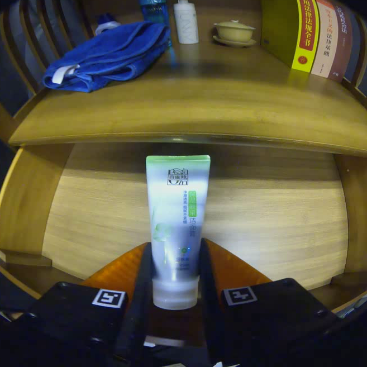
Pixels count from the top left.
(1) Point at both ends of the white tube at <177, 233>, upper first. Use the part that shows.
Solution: <180, 154> and <174, 309>
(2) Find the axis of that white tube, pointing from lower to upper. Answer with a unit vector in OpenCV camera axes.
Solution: (0.03, -1.00, -0.01)
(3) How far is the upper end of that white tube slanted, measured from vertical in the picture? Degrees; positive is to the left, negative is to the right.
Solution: -2
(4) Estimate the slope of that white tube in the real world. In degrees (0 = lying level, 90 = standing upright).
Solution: 25°
